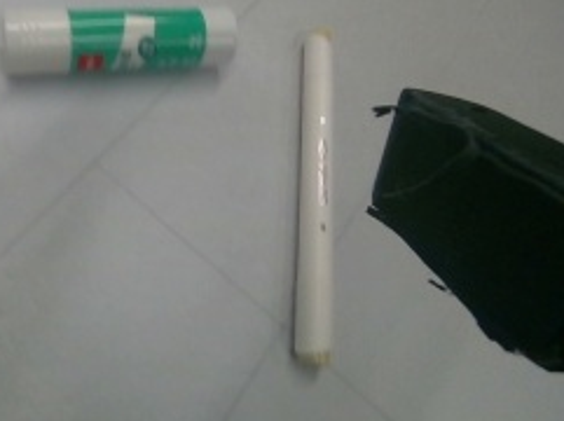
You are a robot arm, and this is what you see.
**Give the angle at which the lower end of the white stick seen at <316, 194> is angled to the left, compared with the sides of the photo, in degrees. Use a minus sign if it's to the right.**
1

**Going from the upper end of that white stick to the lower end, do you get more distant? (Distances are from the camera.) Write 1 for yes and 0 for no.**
0

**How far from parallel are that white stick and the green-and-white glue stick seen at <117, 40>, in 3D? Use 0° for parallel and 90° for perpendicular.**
70 degrees

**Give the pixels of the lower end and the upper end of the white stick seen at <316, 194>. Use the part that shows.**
<313, 365> and <317, 31>

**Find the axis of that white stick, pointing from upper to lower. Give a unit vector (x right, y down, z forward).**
(-0.05, 0.92, -0.39)

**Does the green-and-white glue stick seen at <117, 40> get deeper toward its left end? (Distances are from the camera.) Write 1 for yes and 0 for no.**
0

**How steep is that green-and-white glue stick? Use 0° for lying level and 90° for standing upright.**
1 degree

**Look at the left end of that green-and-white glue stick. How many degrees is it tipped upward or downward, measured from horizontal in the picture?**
1 degree down

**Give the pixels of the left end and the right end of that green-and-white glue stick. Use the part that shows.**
<2, 43> and <235, 38>

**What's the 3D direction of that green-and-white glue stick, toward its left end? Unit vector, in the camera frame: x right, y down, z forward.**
(-0.85, 0.11, -0.52)

